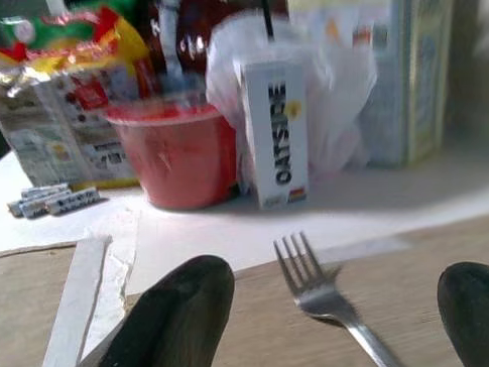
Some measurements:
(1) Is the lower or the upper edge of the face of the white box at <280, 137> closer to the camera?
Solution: The upper edge.
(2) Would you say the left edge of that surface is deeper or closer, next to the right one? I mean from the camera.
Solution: Closer.
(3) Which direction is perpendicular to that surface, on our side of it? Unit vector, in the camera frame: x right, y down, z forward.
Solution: (0.23, 0.40, -0.89)
